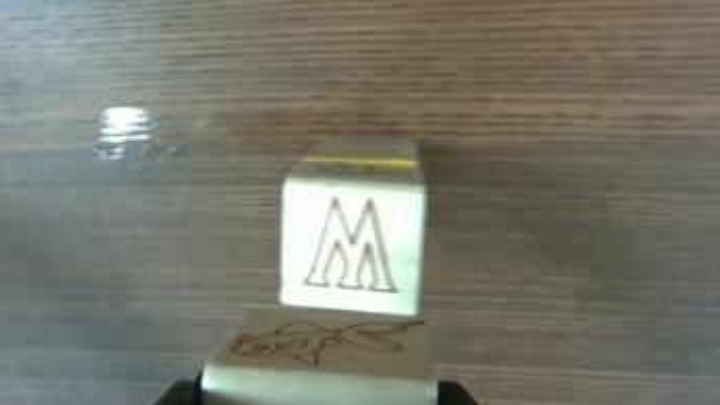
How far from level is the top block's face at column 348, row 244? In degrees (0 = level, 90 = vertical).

2°

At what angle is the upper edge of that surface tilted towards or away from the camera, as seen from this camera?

15° towards

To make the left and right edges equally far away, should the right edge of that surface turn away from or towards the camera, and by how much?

turn it 7° away from the camera

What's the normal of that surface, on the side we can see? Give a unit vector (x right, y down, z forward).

x=-0.10, y=0.19, z=-0.98

